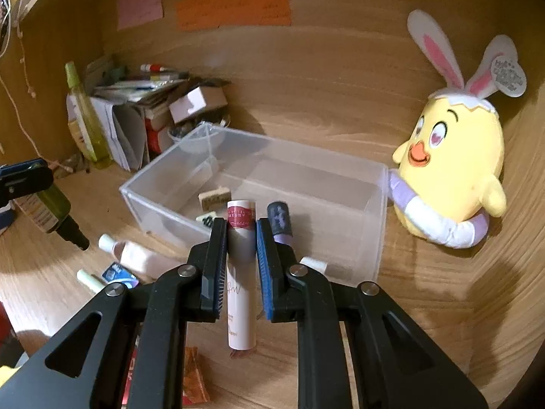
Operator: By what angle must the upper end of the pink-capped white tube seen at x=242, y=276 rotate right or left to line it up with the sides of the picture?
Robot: 0°
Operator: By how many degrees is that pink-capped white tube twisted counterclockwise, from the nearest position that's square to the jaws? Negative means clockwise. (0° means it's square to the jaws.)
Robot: 0
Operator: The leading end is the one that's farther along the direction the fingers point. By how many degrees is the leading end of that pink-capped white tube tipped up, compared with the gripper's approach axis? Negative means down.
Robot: 63
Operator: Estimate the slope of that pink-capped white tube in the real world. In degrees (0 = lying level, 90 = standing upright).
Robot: 41°
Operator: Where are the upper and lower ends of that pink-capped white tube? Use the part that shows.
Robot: x=241, y=200 and x=241, y=350
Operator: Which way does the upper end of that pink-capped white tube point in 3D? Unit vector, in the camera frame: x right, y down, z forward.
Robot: x=-0.02, y=-1.00, z=0.05
